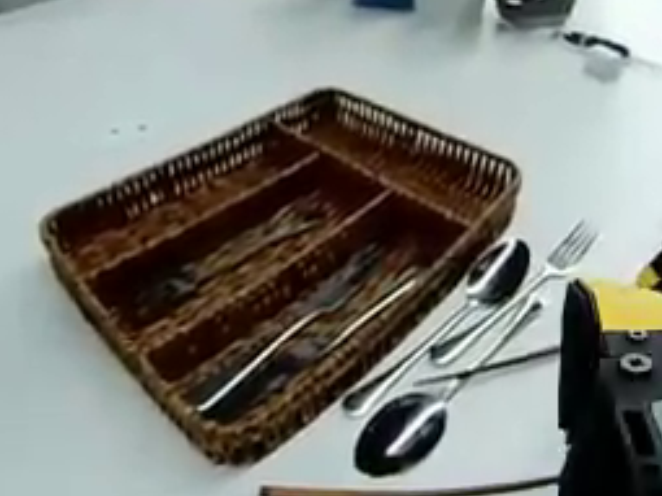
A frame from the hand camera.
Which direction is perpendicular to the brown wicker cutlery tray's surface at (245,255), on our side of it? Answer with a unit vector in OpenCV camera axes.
(0.05, -0.70, -0.71)
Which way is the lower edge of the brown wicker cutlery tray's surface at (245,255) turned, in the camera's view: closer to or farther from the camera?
Closer.
